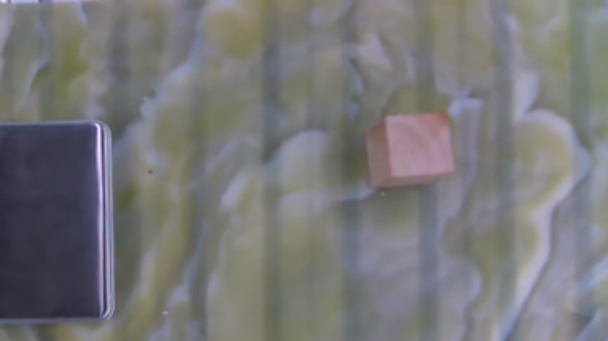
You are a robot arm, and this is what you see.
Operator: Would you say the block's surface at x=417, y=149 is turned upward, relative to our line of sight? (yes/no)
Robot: yes
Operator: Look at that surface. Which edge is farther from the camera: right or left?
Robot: right
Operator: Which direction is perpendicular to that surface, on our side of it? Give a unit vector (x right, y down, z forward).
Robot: x=0.24, y=-0.18, z=-0.95
